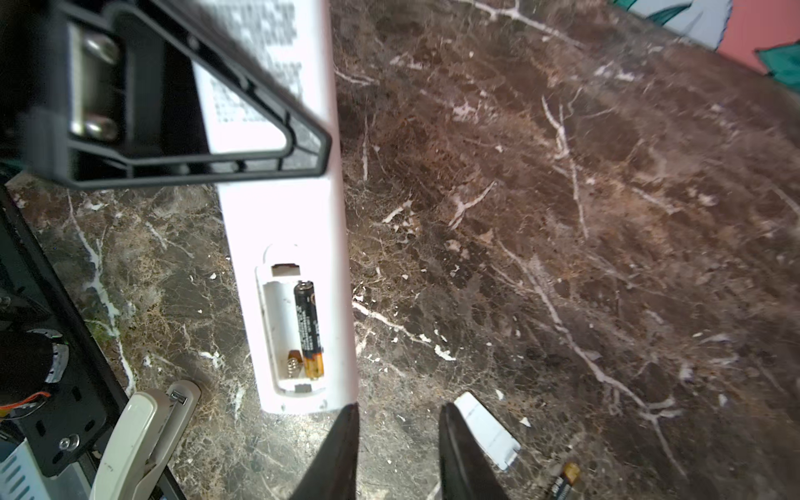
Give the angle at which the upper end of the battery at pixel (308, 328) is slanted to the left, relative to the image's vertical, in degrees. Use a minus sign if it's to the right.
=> 8
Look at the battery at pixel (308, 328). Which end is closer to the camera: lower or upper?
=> The upper end.
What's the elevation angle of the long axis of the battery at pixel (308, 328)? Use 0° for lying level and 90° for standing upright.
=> 32 deg.
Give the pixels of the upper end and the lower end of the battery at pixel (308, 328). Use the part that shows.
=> (301, 280) and (315, 378)
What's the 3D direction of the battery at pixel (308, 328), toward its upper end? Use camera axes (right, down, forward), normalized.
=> [-0.06, -0.97, -0.23]
